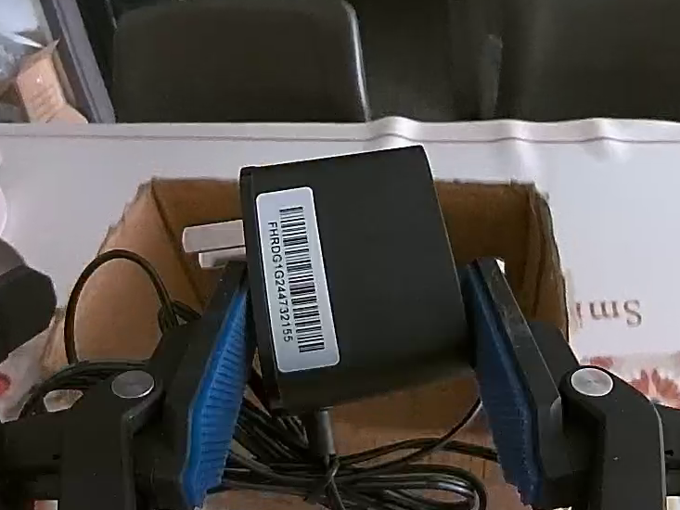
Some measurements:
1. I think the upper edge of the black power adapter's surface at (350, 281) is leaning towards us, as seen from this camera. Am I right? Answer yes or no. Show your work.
Normal (right, down, forward): (-0.03, -0.29, -0.96)
Result: No.
